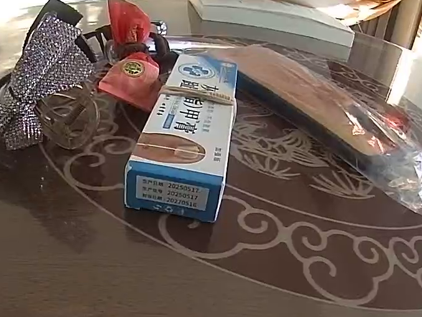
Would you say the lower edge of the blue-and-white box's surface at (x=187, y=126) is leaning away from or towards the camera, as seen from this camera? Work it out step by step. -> Normal (right, down, forward): [0.14, -0.81, -0.57]
Result: towards
